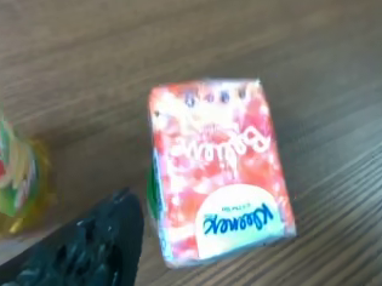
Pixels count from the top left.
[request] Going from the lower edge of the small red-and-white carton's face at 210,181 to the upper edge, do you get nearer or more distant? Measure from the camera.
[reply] More distant.
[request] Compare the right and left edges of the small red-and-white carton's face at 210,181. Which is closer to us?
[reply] Left.
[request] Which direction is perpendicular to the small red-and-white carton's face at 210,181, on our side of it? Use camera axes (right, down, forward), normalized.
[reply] x=0.11, y=-0.28, z=-0.95
